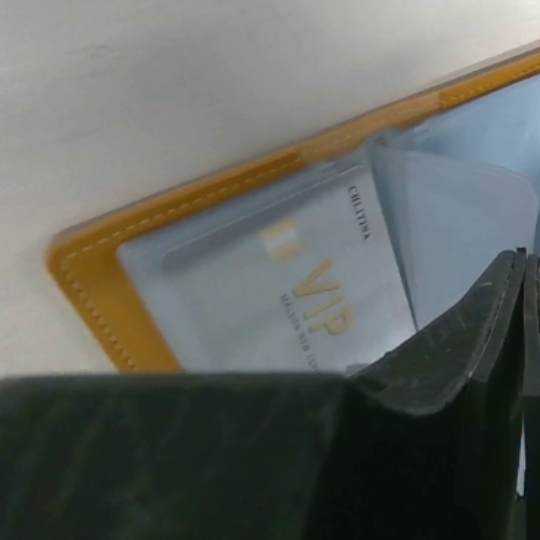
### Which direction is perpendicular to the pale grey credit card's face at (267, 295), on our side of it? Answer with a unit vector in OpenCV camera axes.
x=0.21, y=0.45, z=-0.87

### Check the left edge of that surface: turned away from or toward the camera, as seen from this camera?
toward

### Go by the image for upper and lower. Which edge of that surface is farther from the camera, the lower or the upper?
lower

